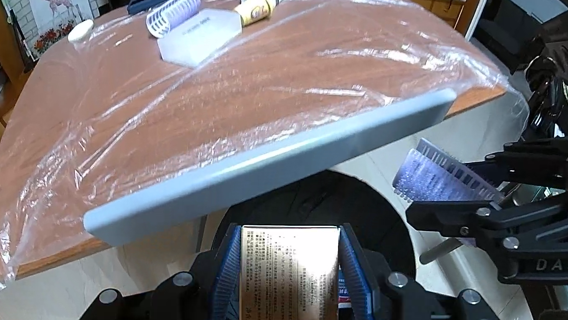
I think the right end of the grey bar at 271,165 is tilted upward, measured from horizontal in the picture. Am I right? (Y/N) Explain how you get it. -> Ends: right 458,98; left 87,236
Result: Y
